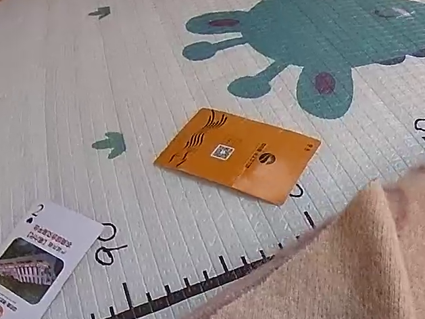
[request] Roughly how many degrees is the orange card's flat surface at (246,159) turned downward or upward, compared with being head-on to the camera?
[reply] 47° up.
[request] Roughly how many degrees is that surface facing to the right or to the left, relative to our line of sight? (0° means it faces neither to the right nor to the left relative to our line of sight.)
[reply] 5° left.
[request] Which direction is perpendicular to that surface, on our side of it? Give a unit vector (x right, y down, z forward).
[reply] [-0.11, -0.73, -0.68]
